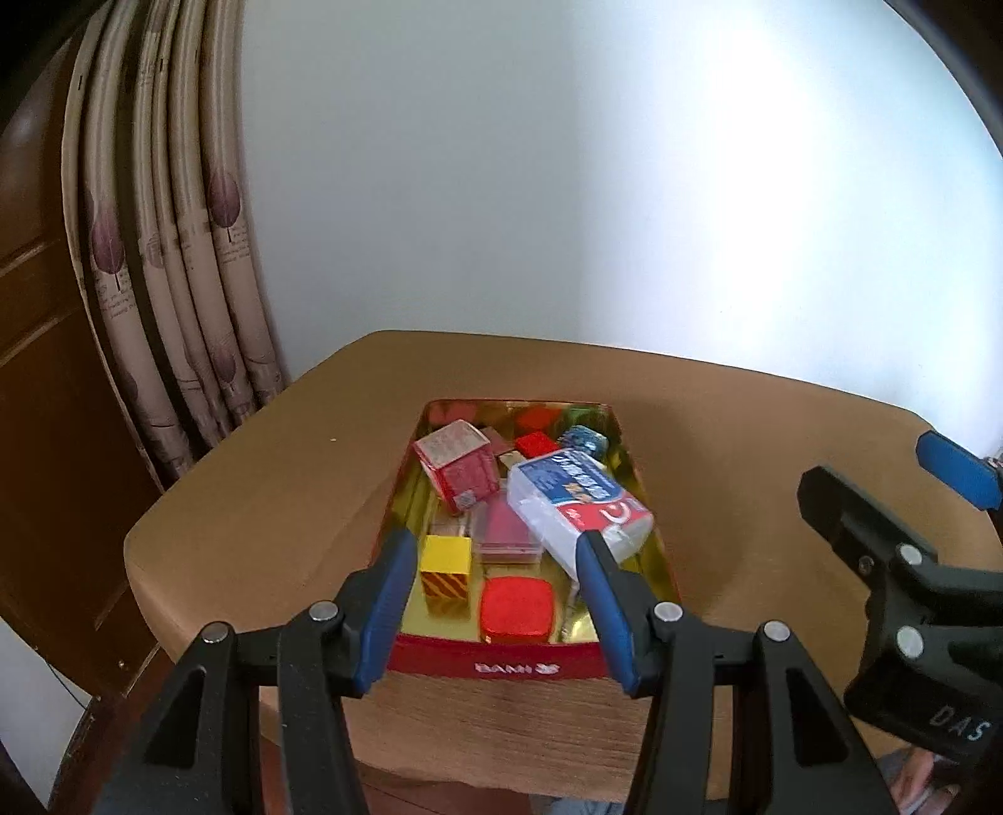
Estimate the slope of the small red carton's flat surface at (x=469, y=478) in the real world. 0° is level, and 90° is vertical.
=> 83°.
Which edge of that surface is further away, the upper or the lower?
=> The lower edge.
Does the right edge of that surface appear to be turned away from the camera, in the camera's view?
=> Yes.
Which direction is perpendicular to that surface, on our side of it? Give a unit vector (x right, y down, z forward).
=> [0.48, 0.32, -0.81]
